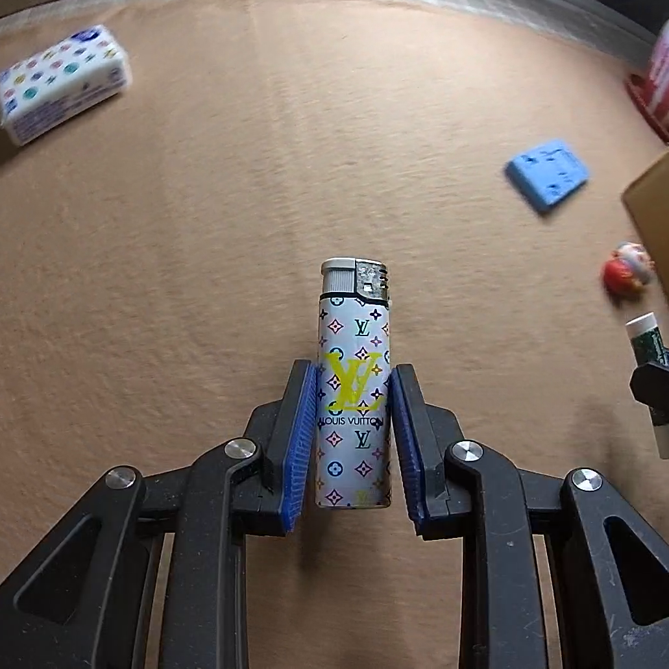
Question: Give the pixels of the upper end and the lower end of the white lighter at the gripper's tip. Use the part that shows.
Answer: x=356, y=258 and x=349, y=508

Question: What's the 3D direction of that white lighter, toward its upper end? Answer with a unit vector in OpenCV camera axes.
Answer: (0.05, -0.95, 0.31)

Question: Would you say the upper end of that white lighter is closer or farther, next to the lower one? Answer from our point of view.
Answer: farther

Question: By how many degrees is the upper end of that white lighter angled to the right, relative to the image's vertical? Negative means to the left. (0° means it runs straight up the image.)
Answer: 2

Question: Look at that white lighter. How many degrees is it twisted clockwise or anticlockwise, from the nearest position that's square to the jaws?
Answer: 2° clockwise

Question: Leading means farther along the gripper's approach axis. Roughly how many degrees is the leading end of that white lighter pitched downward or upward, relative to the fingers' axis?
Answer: 47° upward

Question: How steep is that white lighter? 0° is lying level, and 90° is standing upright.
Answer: 1°

